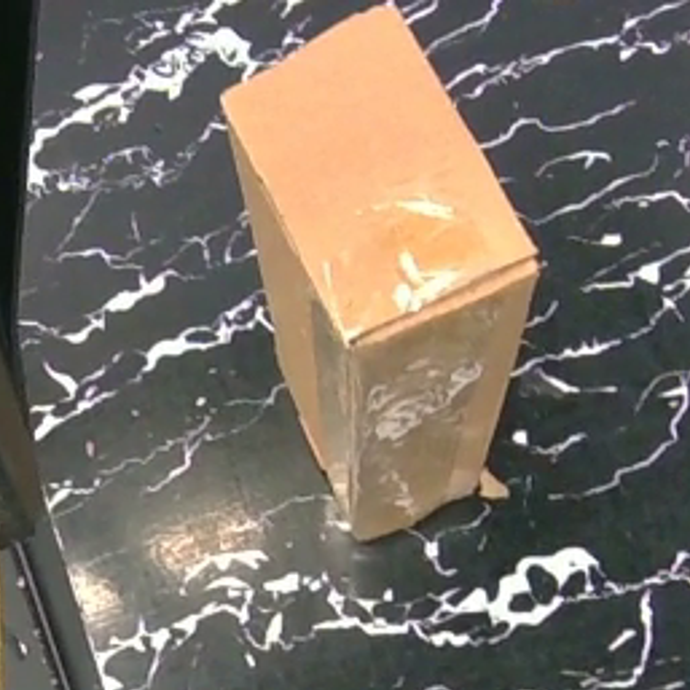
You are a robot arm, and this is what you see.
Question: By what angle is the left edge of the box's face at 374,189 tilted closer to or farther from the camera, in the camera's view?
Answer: 4 degrees farther from the camera

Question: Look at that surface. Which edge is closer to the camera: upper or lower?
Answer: the lower edge

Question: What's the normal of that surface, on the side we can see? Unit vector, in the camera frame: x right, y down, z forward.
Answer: x=-0.07, y=-0.42, z=-0.90

